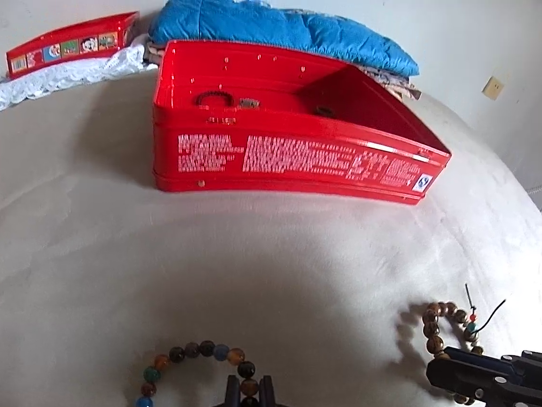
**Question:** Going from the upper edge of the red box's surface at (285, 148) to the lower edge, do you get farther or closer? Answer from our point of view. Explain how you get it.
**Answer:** Normal (right, down, forward): (0.22, 0.67, -0.71)
Result: farther

